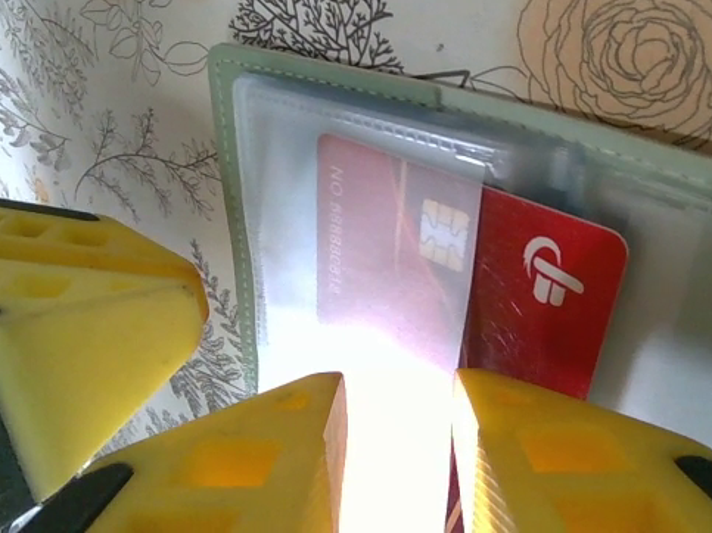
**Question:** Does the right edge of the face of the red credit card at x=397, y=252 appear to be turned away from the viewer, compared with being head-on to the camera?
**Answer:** no

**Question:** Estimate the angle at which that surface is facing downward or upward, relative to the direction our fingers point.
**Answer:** 2 deg upward

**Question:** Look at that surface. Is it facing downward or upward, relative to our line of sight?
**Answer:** downward

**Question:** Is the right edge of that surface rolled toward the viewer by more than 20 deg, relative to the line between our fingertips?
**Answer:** yes

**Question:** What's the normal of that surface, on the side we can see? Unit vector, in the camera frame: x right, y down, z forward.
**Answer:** x=-0.67, y=0.41, z=-0.62

